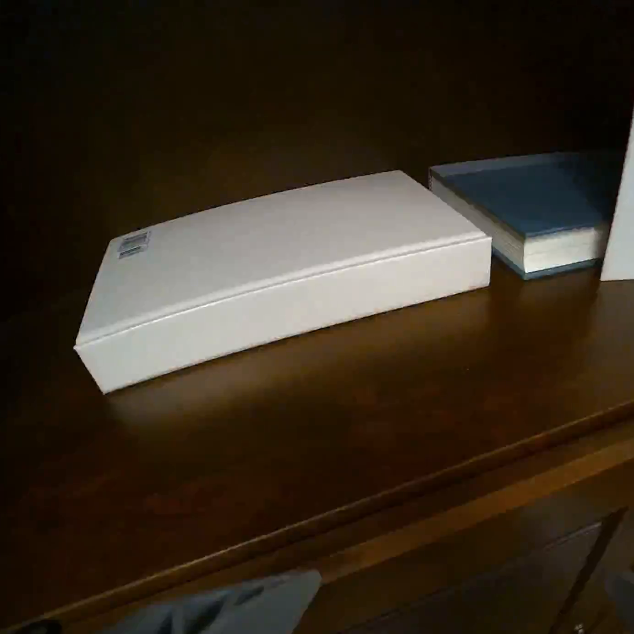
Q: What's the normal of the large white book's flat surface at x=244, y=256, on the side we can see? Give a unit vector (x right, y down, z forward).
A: (-0.20, -0.84, -0.51)
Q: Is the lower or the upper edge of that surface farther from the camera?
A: upper
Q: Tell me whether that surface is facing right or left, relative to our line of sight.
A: left
